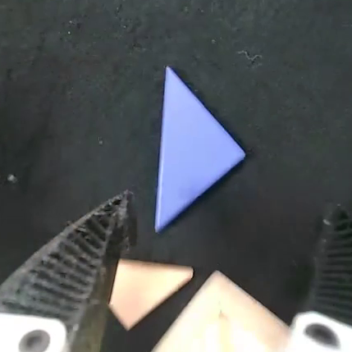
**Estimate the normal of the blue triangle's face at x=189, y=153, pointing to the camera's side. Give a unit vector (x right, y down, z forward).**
(-0.04, 0.06, -1.00)

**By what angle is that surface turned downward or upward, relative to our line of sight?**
0 degrees

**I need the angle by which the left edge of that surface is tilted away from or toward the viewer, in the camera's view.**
0 degrees

